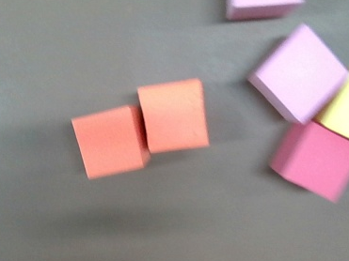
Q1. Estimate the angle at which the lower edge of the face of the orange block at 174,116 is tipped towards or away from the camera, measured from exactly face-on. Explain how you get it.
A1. Normal (right, down, forward): x=-0.07, y=0.09, z=-0.99
Result: away from the camera by 3°

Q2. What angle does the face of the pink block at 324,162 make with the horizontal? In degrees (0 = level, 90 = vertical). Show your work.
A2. Normal (right, down, forward): x=0.02, y=0.06, z=-1.00
Up: x=-0.05, y=0.07, z=-1.00
Result: 4°

